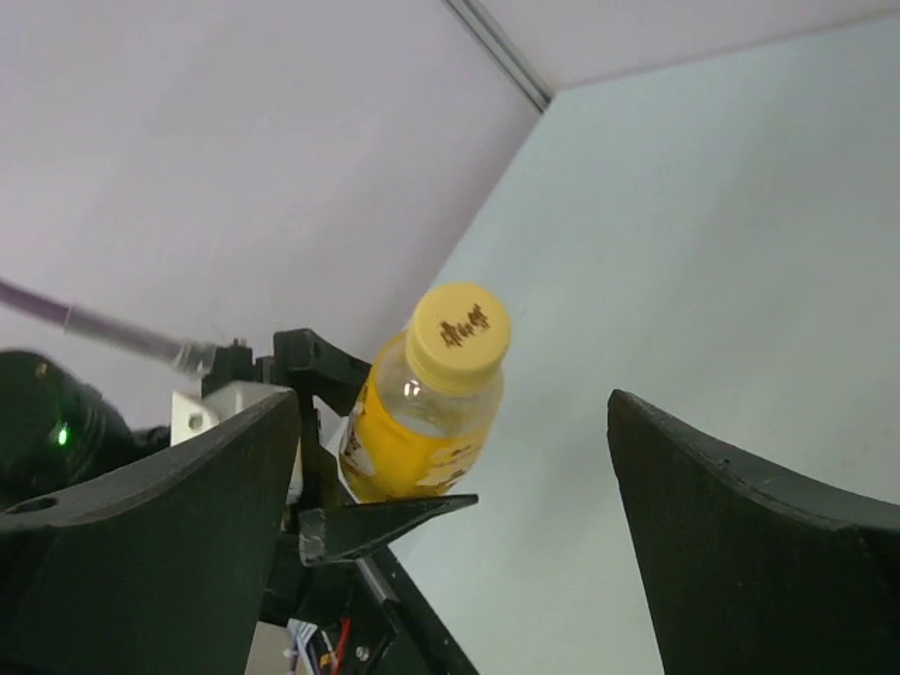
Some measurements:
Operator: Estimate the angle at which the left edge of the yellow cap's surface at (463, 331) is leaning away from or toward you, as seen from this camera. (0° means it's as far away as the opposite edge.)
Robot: 7 degrees toward me
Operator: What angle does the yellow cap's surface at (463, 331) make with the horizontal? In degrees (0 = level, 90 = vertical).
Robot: 55 degrees
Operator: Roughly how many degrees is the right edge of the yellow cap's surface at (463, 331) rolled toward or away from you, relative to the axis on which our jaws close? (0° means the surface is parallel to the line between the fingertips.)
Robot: 6 degrees away from me
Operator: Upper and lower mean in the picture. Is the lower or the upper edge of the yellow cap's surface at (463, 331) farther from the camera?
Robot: The upper edge
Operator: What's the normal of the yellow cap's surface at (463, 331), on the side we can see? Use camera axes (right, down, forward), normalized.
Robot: x=0.09, y=-0.29, z=-0.95
